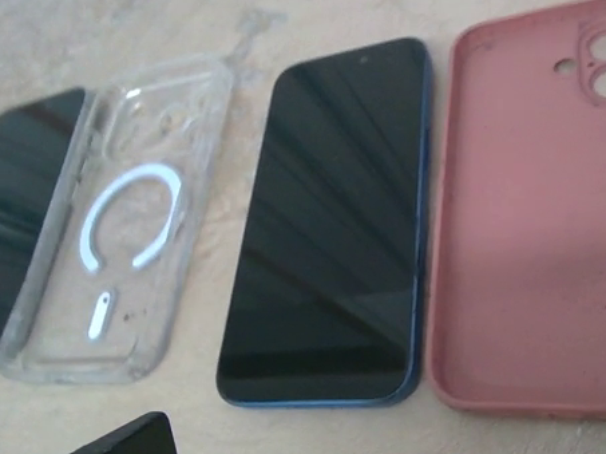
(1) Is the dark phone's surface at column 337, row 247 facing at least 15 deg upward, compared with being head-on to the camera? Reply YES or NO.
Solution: YES
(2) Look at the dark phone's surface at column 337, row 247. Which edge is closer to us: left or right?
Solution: The right edge
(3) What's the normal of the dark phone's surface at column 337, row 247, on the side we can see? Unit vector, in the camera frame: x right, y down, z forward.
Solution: [-0.49, -0.46, -0.74]
